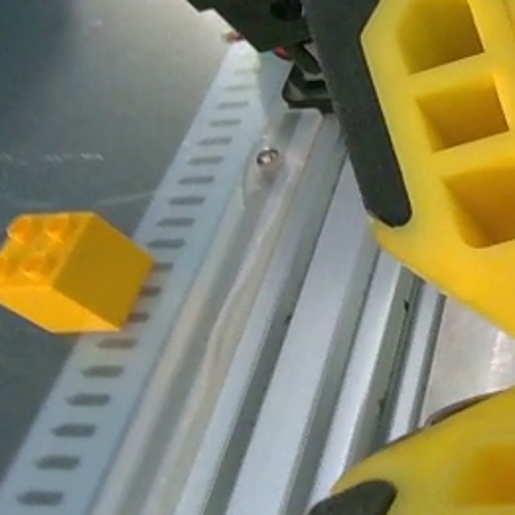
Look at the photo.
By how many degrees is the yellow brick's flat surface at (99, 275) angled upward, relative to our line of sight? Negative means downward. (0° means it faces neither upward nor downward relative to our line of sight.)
-3
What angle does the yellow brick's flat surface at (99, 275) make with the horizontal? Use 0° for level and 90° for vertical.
89°.
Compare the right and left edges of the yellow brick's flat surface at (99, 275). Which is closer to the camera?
Left.
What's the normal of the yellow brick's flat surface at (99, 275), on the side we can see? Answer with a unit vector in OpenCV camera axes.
(0.81, 0.02, -0.59)
